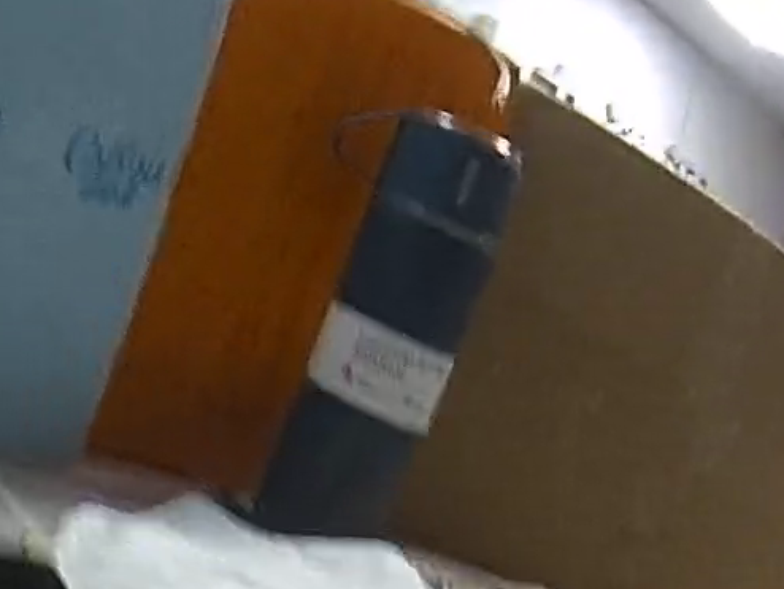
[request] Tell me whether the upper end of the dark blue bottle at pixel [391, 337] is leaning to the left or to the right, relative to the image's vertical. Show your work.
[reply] Ends: upper [467, 126]; lower [304, 545]
Result: Right
